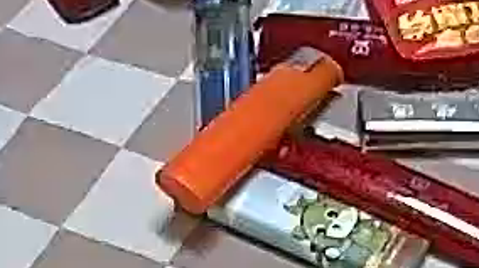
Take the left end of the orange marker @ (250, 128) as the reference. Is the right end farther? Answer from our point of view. Yes
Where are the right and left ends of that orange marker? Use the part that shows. (329, 55) and (172, 201)
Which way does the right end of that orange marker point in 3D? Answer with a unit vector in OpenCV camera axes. [0.57, -0.54, 0.62]
